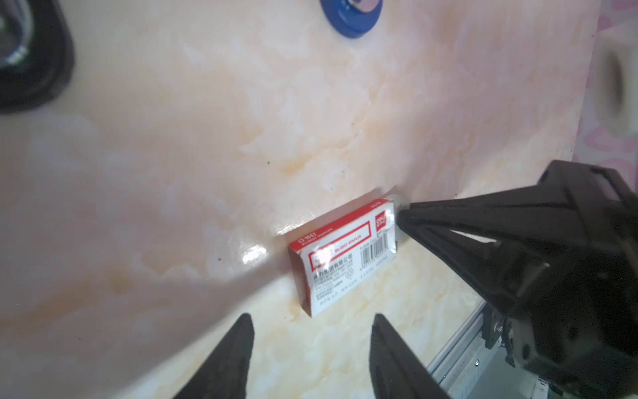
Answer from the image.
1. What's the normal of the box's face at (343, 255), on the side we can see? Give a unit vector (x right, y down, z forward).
[0.55, 0.15, -0.82]
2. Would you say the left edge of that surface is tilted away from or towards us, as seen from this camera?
Towards
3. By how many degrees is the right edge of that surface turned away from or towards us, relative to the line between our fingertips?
31° away
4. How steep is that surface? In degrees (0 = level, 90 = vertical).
2°
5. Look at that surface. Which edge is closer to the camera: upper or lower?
Upper
